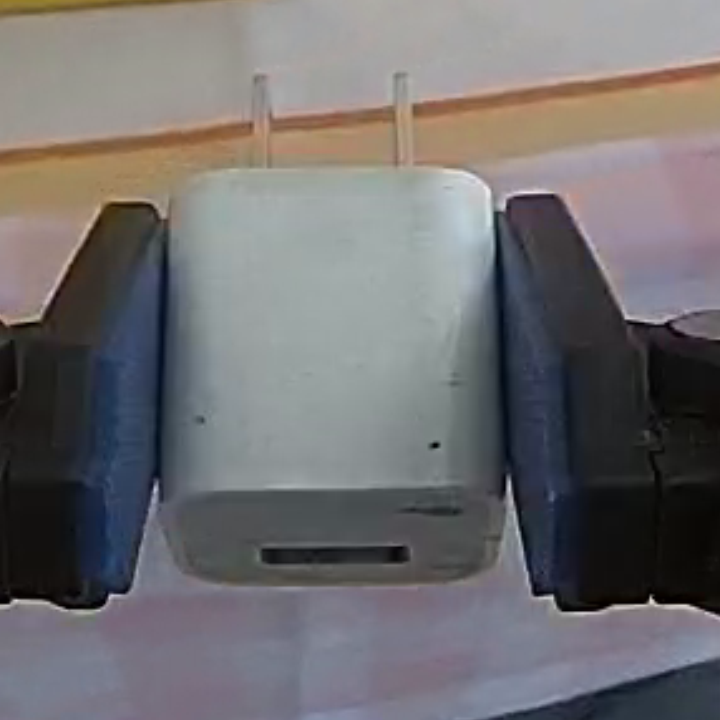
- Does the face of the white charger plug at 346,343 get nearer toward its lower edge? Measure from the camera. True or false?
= true
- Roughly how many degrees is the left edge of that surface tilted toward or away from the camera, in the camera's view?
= 2° away
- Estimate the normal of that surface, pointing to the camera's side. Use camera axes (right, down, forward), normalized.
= x=-0.03, y=-0.40, z=-0.92
